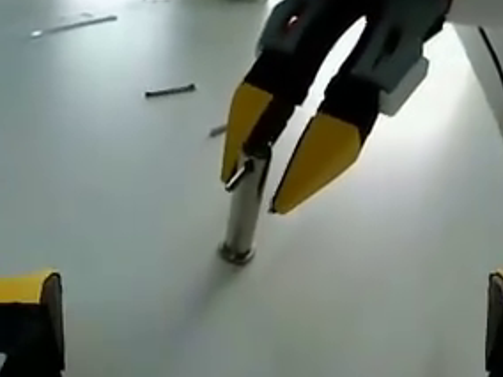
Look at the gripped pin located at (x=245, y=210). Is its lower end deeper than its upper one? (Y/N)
Y
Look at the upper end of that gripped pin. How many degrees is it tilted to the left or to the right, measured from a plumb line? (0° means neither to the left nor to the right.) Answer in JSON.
{"direction": "none", "degrees": 0}
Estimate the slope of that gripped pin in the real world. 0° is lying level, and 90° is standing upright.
88 degrees
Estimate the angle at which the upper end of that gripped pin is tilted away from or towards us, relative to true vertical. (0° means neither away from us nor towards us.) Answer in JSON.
{"direction": "away", "degrees": 2}
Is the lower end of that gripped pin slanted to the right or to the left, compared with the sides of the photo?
left
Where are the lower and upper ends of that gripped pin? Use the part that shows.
(x=233, y=262) and (x=257, y=157)
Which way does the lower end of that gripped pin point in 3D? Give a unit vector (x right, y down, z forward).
x=-0.19, y=0.79, z=0.58
